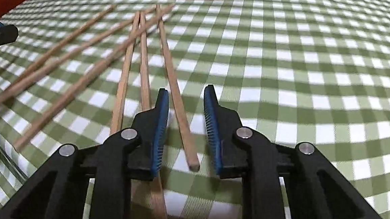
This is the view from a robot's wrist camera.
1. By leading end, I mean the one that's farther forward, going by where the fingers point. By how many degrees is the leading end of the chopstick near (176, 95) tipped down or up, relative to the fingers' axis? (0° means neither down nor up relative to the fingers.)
17° up.
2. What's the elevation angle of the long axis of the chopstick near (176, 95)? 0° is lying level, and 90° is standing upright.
1°.
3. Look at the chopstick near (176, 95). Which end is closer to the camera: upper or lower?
The lower end.
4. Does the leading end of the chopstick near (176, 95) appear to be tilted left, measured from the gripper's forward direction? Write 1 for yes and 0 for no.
1
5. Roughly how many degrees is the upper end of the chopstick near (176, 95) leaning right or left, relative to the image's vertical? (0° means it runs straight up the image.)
14° left.
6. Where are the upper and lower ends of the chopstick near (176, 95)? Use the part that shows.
(158, 18) and (196, 171)
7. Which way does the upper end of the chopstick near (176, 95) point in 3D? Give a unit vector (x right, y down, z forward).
(-0.24, -0.76, 0.61)
